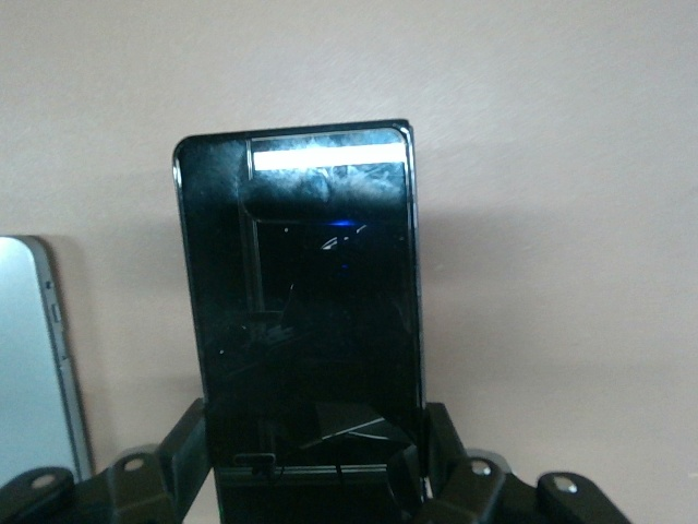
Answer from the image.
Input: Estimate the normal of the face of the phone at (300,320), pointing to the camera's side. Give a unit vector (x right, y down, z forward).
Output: [-0.06, 0.15, -0.99]
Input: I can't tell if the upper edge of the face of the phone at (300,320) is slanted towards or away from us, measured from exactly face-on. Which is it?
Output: towards
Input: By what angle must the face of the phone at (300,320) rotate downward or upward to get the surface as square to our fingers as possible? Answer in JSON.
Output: {"turn": "up", "degrees": 2}
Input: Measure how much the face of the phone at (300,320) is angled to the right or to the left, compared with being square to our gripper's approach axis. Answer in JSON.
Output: {"direction": "left", "degrees": 3}
